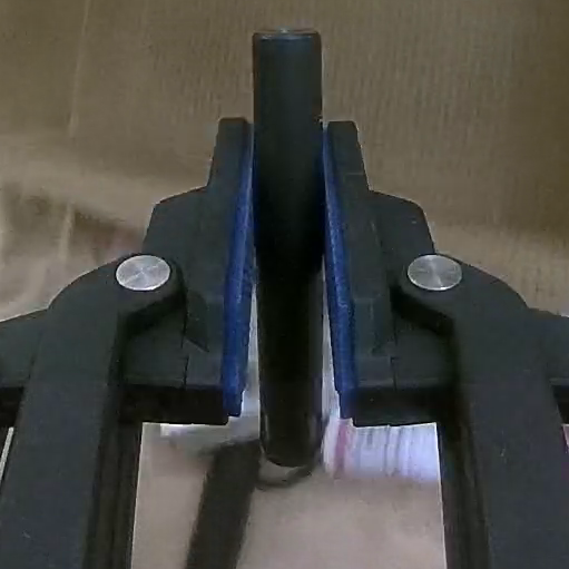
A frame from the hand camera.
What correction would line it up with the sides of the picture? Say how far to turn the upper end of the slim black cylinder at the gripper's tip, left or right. turn it right by 1°
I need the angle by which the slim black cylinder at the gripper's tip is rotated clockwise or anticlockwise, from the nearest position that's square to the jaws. anticlockwise by 1°
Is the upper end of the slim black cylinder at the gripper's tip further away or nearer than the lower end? nearer
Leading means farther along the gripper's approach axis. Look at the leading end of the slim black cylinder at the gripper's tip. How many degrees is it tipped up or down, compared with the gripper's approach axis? up by 69°
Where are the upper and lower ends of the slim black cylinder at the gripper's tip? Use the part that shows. (287, 31) and (293, 468)
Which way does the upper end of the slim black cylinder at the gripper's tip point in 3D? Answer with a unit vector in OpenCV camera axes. (-0.02, -0.94, -0.35)
